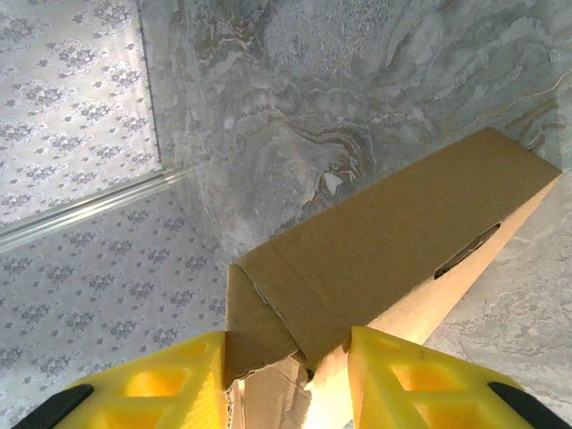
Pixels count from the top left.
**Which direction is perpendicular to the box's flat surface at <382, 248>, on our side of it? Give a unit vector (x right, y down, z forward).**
x=0.10, y=-0.65, z=-0.75

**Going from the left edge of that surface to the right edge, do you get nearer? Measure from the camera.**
nope

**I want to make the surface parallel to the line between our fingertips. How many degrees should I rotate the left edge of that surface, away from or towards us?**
turn it away from us by 7°

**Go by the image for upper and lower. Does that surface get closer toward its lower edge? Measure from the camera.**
yep

